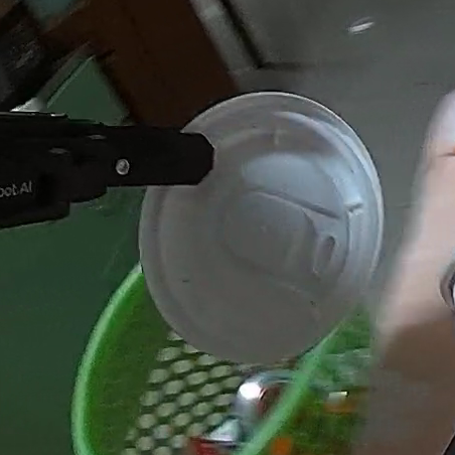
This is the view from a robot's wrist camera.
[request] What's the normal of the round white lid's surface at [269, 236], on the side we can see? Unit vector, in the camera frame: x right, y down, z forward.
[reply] [-0.30, 0.02, -0.95]
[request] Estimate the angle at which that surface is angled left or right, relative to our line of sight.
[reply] 14 degrees left
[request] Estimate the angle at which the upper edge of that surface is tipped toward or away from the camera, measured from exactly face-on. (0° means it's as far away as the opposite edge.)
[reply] 2 degrees toward the camera
